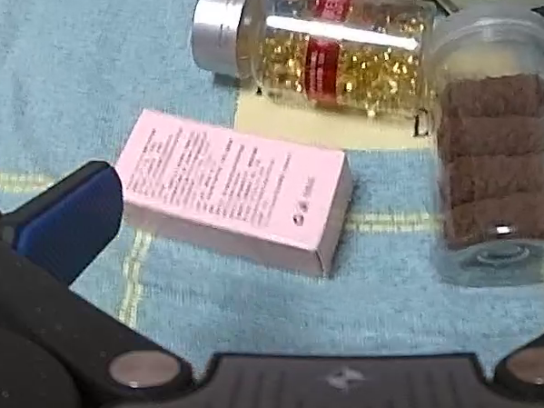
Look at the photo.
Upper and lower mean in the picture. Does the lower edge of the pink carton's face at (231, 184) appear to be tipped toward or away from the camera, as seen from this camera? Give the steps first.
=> Normal (right, down, forward): [-0.12, -0.44, -0.89]
Result: Toward
